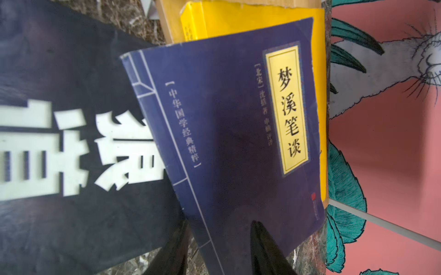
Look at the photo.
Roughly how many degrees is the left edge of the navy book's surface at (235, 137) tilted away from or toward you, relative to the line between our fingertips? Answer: toward me by 27 deg
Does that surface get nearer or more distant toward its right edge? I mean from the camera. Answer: more distant
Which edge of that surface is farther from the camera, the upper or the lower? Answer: the lower edge
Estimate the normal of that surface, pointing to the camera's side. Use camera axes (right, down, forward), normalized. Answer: x=0.48, y=0.12, z=-0.87
